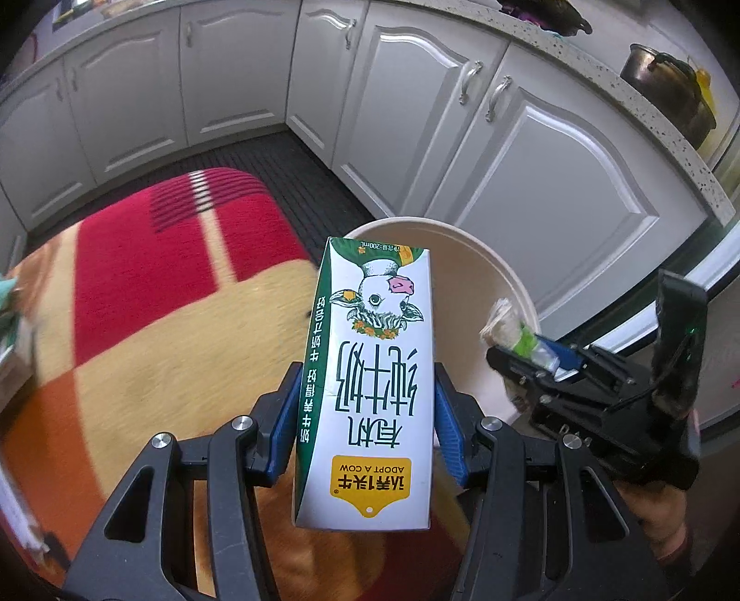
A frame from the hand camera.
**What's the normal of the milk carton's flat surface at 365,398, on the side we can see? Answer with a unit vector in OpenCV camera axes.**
x=0.13, y=-0.46, z=-0.88

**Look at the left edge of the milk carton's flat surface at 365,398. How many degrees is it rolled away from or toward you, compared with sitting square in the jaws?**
Toward me by 6°.

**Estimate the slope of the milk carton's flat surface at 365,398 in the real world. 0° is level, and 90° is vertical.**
7°.

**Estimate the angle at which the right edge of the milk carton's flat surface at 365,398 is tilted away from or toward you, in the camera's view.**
Away from me by 7°.

